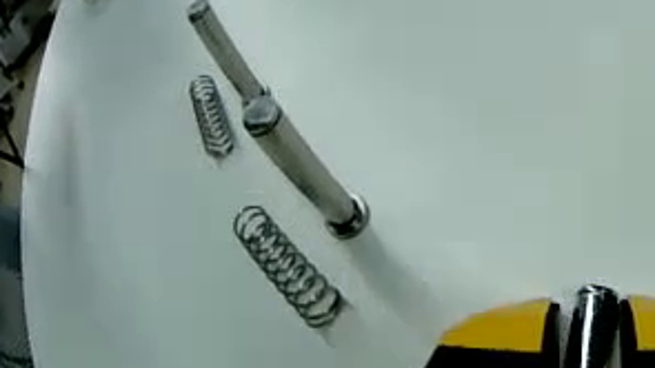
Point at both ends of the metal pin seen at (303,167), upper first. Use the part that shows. (250,99) and (360,231)
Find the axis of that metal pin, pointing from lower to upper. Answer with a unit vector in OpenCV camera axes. [-0.45, -0.51, -0.73]
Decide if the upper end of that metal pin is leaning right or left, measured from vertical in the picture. left
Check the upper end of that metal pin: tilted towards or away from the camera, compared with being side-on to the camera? towards
